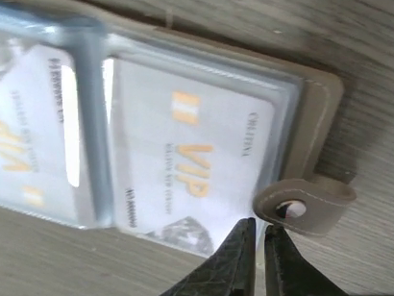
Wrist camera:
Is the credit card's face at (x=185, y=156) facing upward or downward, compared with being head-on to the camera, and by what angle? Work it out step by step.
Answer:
Normal (right, down, forward): (-0.31, 0.62, -0.72)
Result: 42° down
